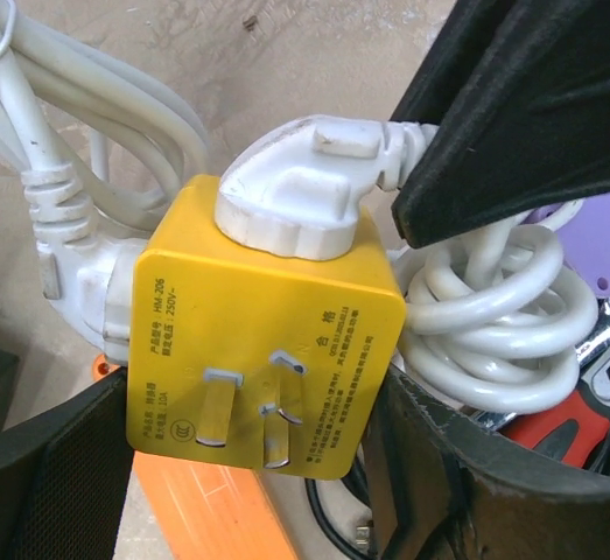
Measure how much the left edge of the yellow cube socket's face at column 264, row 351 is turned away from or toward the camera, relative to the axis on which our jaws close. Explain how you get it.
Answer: Normal (right, down, forward): x=0.03, y=0.45, z=-0.89
Line between the fingertips: x=1.00, y=0.01, z=0.05
Result: Away from the camera by 1 degree.
